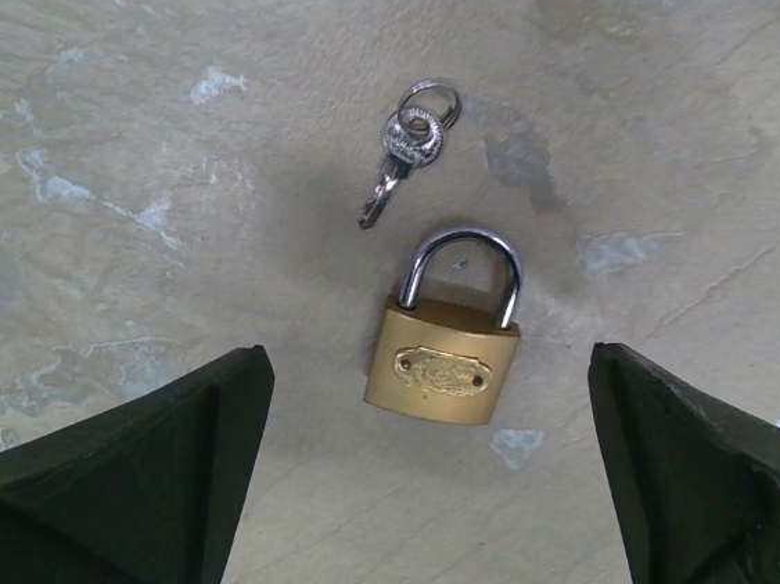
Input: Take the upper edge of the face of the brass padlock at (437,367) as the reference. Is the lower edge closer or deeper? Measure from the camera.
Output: deeper
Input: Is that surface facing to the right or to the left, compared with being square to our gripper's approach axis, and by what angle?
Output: right by 2 degrees
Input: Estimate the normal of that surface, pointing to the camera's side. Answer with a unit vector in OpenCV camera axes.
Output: [-0.08, 0.44, -0.89]
